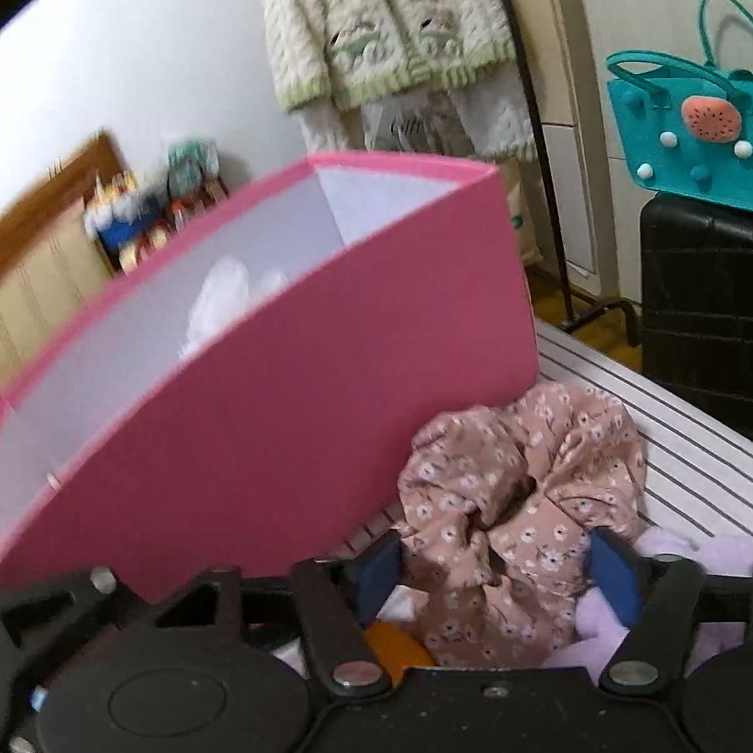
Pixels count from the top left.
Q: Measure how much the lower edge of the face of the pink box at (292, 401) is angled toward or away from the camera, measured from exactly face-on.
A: 28° away
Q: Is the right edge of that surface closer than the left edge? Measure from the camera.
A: no
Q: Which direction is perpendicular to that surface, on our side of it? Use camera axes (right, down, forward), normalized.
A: [0.49, 0.40, -0.77]
